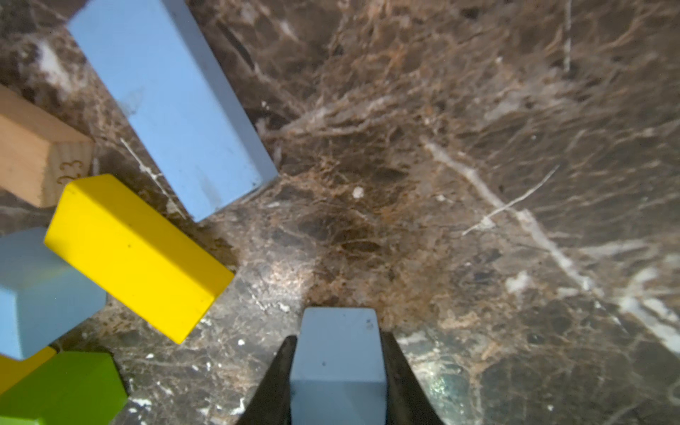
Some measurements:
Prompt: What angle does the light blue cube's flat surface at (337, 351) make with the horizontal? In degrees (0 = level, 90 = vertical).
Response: 86°

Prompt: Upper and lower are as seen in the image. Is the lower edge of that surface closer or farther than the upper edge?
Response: Closer

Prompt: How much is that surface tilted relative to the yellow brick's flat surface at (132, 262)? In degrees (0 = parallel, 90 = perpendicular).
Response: 86°

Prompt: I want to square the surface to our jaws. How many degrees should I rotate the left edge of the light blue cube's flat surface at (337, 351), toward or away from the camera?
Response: Turn it away from the camera by 1°

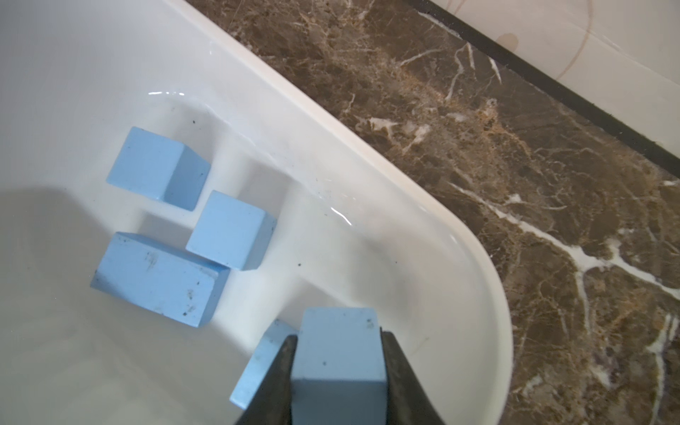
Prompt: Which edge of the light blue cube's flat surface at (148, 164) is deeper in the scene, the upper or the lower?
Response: Upper

